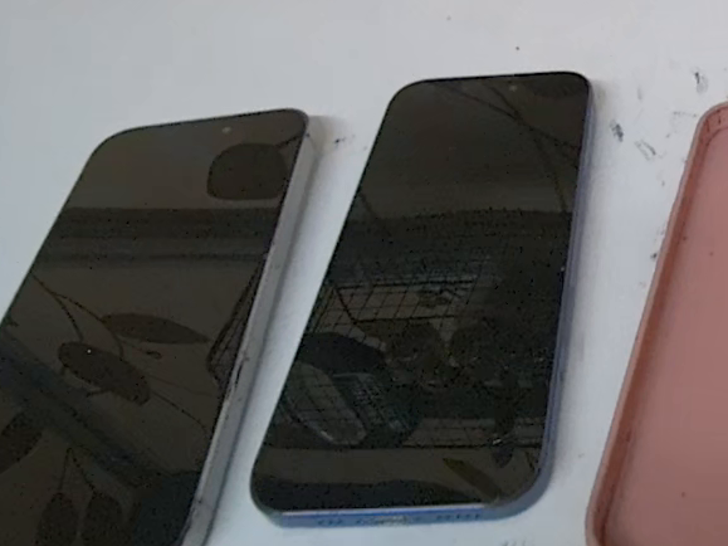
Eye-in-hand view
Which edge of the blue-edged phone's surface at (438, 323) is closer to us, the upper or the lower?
the lower edge
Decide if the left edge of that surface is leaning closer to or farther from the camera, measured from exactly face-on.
farther from the camera
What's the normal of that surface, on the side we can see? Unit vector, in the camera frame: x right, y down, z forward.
(-0.33, -0.62, -0.71)
